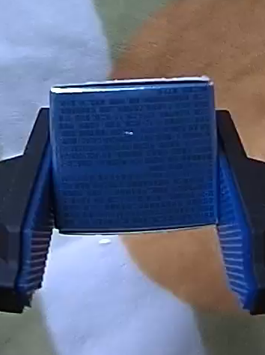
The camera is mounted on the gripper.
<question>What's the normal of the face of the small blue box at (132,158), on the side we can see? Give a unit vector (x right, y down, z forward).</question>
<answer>(0.00, 0.19, -0.98)</answer>
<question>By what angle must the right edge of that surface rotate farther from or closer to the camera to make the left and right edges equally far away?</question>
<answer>0°</answer>
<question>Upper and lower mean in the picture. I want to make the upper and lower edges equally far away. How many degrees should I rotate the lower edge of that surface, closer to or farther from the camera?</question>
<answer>turn it 9° closer to the camera</answer>
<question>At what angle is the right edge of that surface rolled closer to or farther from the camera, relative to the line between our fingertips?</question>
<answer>0°</answer>
